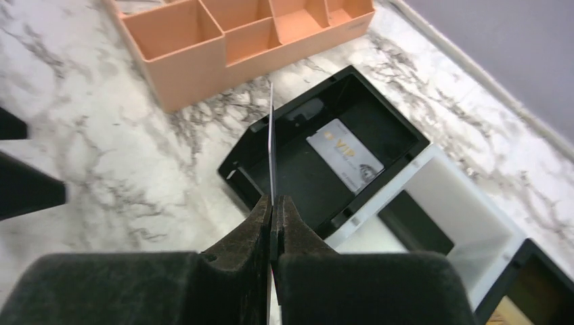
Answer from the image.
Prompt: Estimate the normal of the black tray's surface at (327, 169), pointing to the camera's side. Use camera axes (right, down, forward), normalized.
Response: x=0.13, y=-0.38, z=-0.92

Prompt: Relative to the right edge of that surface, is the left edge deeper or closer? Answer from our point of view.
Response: closer

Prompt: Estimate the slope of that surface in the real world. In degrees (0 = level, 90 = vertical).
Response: 2 deg

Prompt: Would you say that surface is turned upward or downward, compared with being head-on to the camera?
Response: up

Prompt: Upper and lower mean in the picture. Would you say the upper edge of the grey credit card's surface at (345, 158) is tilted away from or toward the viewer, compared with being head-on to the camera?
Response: away

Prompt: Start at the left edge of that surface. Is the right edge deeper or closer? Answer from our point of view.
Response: deeper

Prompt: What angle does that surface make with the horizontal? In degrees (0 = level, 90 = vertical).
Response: 2 deg

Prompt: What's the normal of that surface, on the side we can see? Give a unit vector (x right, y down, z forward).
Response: x=0.14, y=-0.39, z=-0.91

